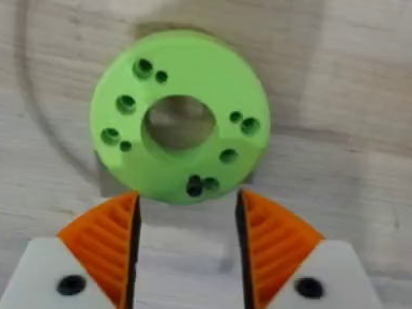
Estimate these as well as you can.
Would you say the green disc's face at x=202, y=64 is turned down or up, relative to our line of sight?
Down

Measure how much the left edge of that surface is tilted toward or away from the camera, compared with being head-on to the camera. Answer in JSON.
{"direction": "toward", "degrees": 1}

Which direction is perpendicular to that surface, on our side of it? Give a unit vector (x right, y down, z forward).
x=0.03, y=0.46, z=-0.89

